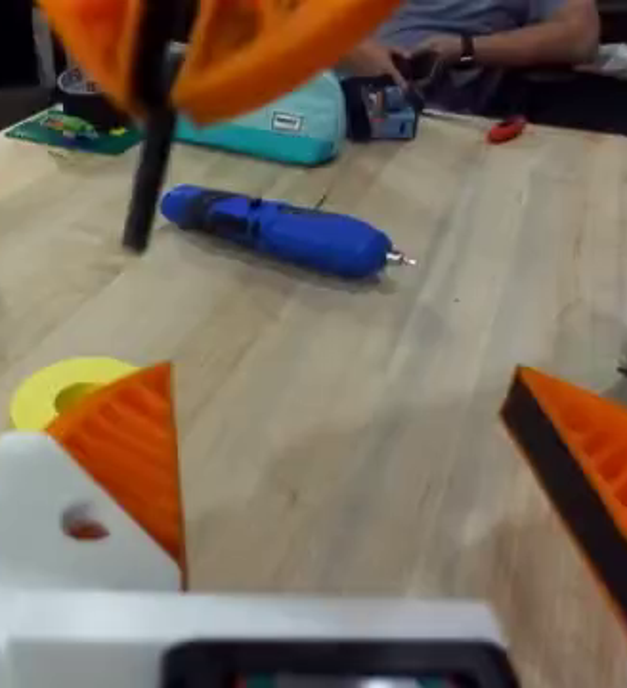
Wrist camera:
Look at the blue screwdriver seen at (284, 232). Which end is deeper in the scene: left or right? left
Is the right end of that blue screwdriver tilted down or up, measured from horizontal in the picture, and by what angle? down by 15 degrees
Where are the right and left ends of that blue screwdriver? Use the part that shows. (412, 266) and (161, 199)
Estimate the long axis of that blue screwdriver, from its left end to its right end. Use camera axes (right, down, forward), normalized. x=0.89, y=0.32, z=-0.34
